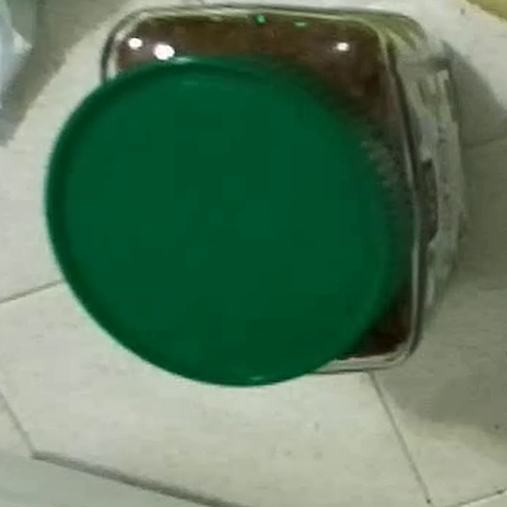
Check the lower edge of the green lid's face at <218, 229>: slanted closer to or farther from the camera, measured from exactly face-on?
Farther from the camera.

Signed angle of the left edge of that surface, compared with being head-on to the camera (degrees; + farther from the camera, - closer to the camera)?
16

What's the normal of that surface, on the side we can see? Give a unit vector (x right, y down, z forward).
[-0.25, 0.20, -0.95]

